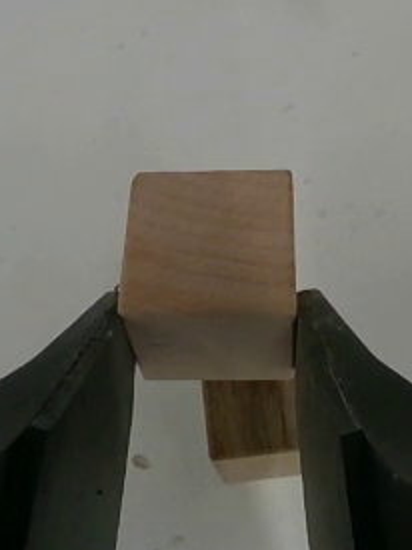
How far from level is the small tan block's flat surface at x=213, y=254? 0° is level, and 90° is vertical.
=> 6°
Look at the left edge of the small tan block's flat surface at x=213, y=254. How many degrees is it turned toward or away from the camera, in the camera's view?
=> 6° away
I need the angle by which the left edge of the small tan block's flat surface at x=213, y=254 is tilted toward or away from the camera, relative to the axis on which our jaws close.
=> 3° away
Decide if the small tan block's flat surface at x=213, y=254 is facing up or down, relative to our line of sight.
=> up
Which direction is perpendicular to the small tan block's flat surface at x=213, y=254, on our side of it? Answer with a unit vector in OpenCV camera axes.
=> (-0.10, -0.44, -0.89)
